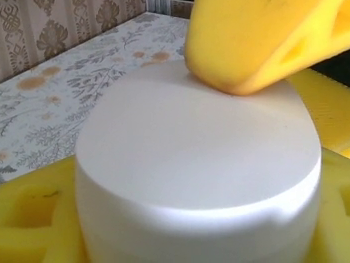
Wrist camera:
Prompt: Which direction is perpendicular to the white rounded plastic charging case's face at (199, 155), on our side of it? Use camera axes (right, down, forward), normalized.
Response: x=0.02, y=-0.78, z=-0.63

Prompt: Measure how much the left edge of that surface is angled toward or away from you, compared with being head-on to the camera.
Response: 4 deg toward me

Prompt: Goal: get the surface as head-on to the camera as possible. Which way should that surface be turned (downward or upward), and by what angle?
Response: Turn it 48 deg downward

